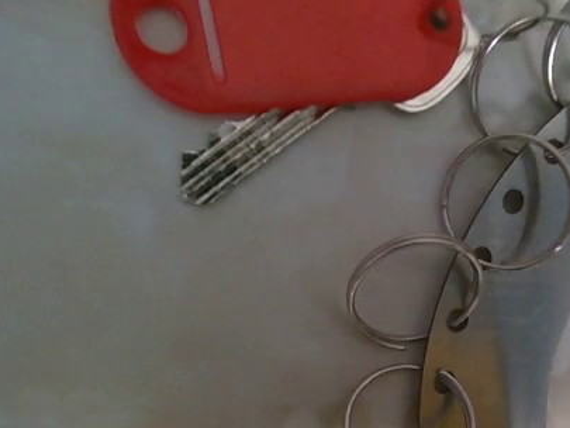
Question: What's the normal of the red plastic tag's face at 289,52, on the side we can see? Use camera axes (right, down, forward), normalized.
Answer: x=0.10, y=0.05, z=-0.99

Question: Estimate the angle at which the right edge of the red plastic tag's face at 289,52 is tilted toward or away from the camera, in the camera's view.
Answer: away by 7 degrees

